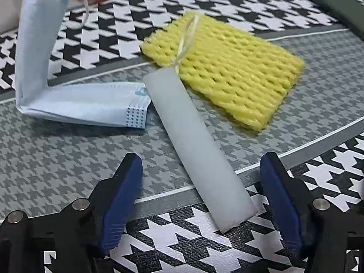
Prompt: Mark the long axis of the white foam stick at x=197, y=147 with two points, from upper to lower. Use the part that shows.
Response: x=154, y=71 and x=242, y=222

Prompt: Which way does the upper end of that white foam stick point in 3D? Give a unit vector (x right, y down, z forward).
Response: x=-0.44, y=-0.80, z=0.40

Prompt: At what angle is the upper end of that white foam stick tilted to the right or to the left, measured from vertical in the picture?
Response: 30° left

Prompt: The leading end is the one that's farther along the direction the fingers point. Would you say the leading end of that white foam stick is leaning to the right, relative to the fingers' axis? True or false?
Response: false

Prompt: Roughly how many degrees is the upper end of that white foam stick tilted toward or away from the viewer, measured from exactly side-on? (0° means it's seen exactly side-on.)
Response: 22° away

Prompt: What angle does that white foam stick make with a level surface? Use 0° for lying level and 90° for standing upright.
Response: 4°

